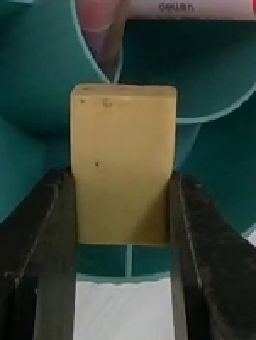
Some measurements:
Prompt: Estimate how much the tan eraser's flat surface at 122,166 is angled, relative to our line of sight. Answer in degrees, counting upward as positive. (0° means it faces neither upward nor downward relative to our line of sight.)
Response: -20

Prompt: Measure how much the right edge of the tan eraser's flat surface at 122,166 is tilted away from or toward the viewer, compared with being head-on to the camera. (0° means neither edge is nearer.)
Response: 2 degrees toward

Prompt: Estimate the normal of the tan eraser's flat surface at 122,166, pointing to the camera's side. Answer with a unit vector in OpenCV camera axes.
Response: x=-0.02, y=0.35, z=-0.94

